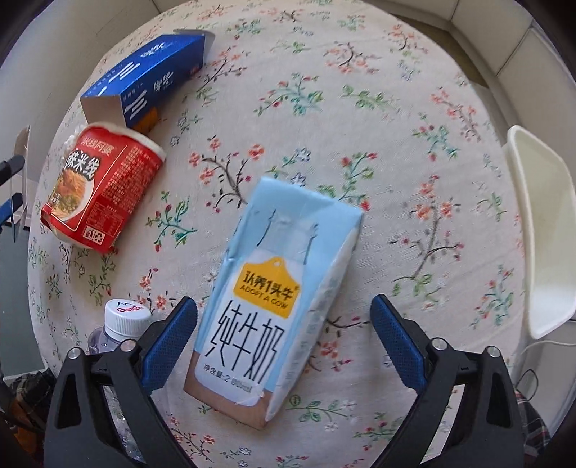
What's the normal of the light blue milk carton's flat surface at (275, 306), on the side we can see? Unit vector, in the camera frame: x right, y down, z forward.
[-0.15, -0.20, -0.97]

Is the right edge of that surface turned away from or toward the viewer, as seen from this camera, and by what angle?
12° toward

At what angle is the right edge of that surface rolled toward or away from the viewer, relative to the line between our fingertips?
10° toward

